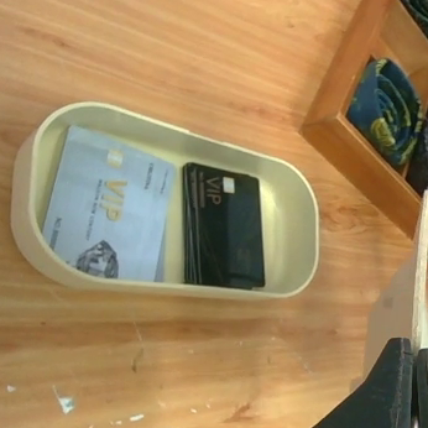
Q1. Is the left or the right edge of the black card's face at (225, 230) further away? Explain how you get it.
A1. Normal (right, down, forward): [0.51, -0.20, -0.84]
Result: Right

